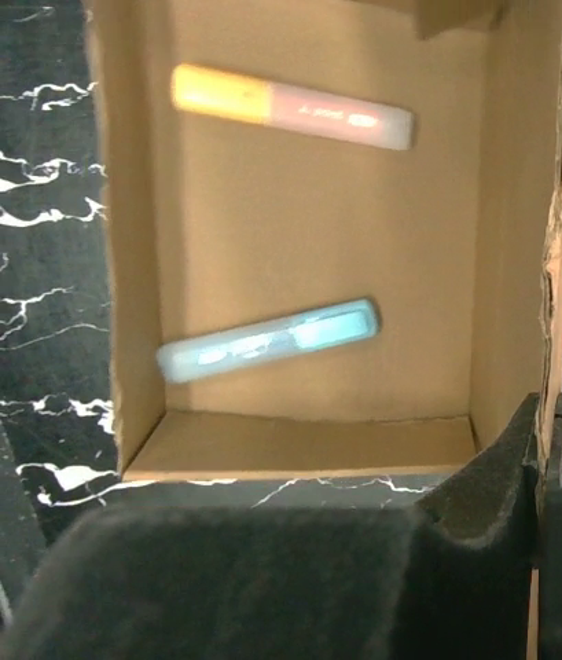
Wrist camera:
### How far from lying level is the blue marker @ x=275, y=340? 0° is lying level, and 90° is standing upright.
1°

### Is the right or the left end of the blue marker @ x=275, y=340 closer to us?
the right end

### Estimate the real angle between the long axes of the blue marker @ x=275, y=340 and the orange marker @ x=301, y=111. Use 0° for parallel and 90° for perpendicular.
20°

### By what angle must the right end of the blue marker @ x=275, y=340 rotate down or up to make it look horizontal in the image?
turn it down by 13°

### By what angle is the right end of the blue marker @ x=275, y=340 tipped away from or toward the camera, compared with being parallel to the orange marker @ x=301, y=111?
toward the camera by 4°

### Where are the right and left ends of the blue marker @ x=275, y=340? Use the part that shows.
x=376, y=317 and x=159, y=366

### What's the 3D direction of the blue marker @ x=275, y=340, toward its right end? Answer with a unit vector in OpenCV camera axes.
x=0.95, y=-0.24, z=-0.20

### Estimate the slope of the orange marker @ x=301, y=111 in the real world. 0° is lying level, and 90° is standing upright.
0°

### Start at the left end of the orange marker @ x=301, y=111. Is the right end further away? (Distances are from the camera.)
no

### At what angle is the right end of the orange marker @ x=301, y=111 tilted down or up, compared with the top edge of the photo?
down by 11°

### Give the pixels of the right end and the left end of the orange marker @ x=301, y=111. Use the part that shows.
x=412, y=133 and x=172, y=84

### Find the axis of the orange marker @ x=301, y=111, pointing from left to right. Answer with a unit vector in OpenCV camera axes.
x=0.98, y=0.11, z=-0.15

